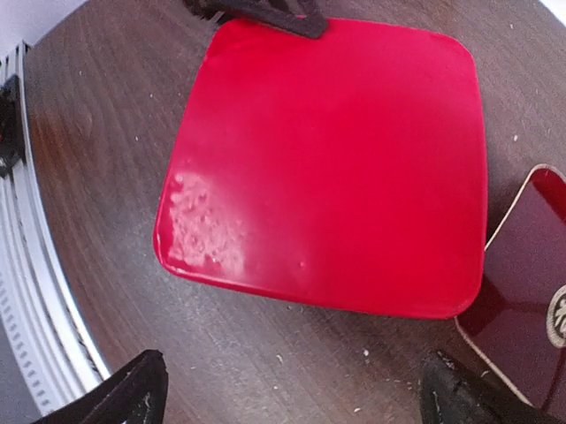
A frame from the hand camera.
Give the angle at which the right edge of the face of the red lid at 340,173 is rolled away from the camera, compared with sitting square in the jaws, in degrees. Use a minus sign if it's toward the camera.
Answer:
-5
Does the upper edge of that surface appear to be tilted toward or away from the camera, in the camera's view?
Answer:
away
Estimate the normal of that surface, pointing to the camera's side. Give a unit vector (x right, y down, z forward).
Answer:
(-0.13, -0.20, -0.97)
